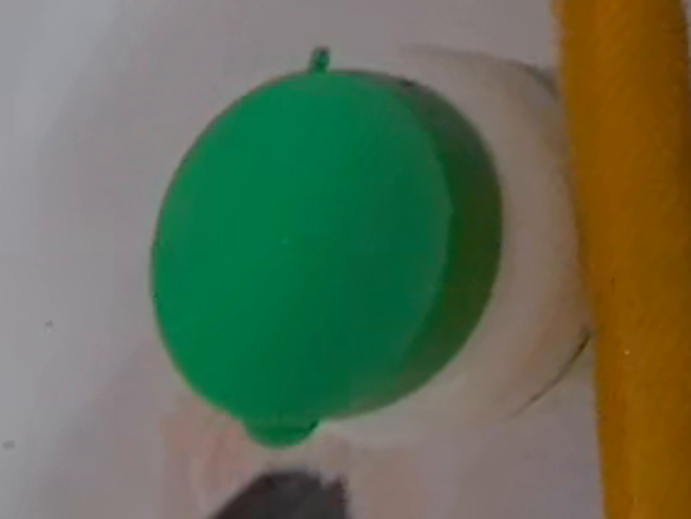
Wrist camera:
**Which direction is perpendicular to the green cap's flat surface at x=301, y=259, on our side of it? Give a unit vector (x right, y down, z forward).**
x=-0.43, y=0.07, z=-0.90

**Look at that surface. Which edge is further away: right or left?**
the left edge

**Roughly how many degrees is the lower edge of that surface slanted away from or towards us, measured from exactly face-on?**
away from us by 4 degrees

